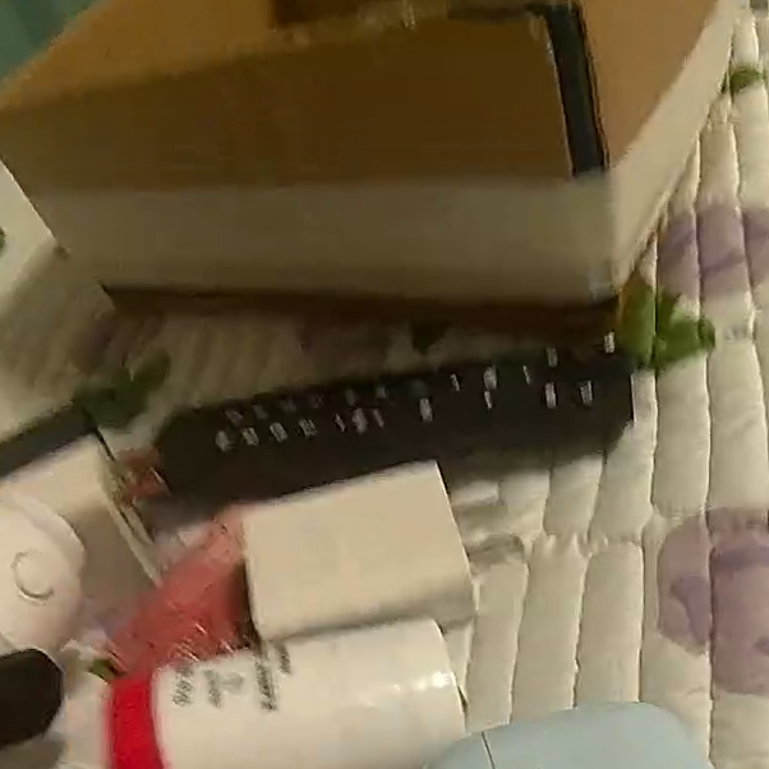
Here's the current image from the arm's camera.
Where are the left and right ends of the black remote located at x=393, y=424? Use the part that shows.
x=157, y=470 and x=632, y=392
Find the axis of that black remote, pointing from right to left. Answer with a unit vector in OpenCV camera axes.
x=-0.96, y=0.15, z=0.25
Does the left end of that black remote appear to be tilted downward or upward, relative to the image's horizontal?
down
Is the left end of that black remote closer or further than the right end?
further
